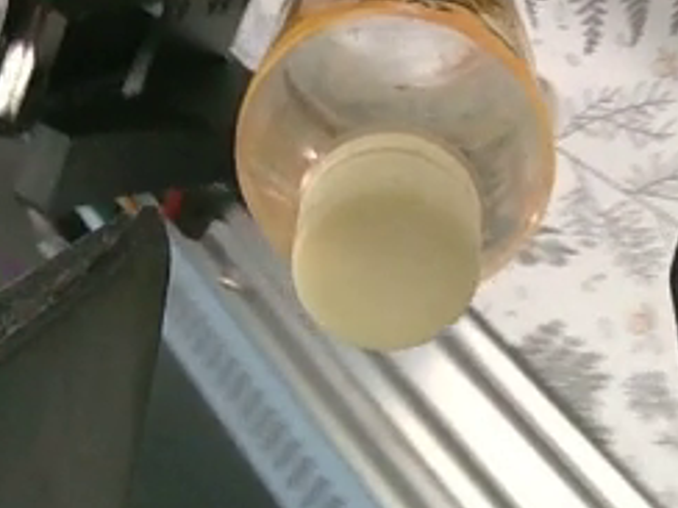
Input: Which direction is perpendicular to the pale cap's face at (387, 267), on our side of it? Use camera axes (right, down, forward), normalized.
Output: x=-0.10, y=0.32, z=-0.94
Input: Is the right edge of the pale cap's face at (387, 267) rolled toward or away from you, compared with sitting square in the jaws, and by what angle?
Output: Toward by 1°.
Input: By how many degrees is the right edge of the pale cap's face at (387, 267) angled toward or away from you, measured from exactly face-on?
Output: Toward by 3°.
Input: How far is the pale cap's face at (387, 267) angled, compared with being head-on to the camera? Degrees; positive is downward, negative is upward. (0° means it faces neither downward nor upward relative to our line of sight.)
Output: 20
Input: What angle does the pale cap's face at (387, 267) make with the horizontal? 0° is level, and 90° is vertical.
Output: 41°.
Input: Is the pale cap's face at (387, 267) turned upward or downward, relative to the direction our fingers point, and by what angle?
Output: Up by 39°.
